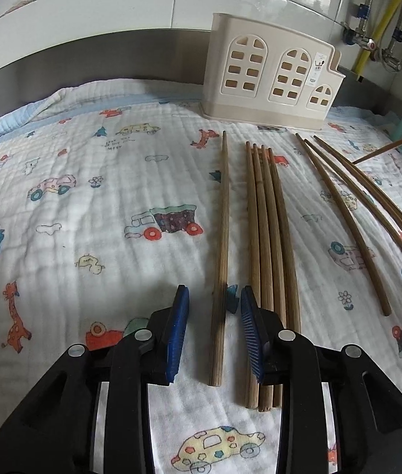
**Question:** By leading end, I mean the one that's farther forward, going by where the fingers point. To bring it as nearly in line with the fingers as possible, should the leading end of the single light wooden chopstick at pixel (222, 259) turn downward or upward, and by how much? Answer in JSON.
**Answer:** {"turn": "down", "degrees": 39}

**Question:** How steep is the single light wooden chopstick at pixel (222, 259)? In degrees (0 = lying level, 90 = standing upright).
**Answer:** 0°

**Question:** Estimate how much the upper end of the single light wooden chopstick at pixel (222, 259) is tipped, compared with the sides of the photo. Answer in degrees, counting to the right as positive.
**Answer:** 2

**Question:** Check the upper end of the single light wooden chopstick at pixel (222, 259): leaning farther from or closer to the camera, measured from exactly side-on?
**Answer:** farther

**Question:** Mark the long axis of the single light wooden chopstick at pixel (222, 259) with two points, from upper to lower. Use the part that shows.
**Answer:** (226, 131) and (215, 386)

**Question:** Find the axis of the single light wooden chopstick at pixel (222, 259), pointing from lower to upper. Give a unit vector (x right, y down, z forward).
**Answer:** (0.09, -0.82, 0.57)

